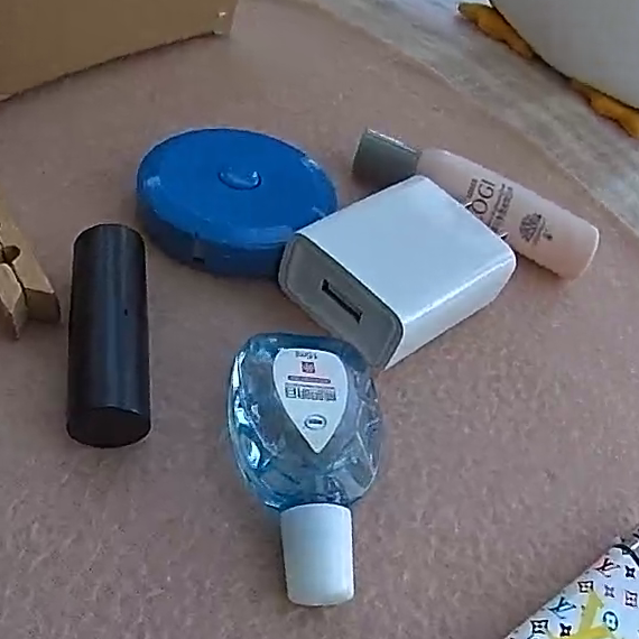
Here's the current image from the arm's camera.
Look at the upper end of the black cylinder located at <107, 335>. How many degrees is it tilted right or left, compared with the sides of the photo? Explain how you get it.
Ends: upper <111, 223>; lower <106, 447>
Result: Right by 1°
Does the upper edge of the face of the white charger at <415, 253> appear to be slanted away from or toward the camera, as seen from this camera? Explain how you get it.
Normal (right, down, forward): (0.25, -0.59, -0.77)
Result: Away
